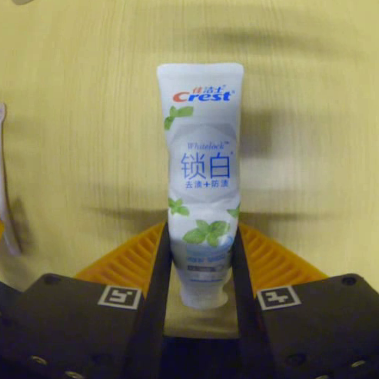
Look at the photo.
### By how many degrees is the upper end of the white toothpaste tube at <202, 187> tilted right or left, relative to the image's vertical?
1° right

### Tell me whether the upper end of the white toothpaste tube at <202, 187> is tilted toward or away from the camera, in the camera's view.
toward

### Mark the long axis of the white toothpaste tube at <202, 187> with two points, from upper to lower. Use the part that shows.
<203, 63> and <200, 309>

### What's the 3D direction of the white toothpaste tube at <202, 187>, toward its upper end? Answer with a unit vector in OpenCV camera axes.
x=0.01, y=-0.98, z=-0.20

